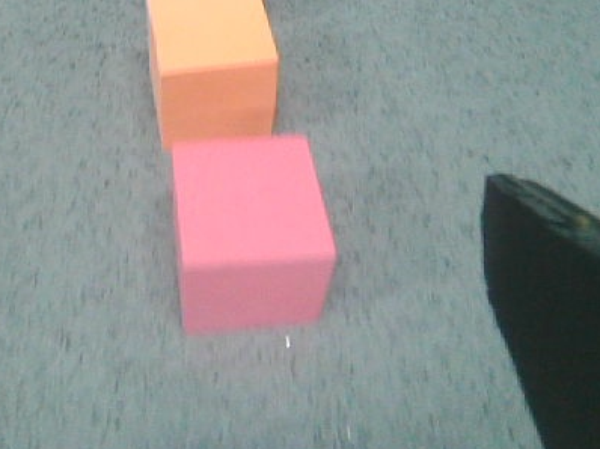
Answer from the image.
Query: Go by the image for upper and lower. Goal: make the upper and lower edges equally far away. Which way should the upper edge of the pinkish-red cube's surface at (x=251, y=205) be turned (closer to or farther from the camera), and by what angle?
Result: Turn it 34° closer to the camera.
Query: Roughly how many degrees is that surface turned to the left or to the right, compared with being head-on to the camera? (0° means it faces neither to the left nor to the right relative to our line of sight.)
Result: 5° to the right.
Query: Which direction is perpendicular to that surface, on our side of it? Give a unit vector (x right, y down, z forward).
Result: x=0.12, y=-0.54, z=-0.84
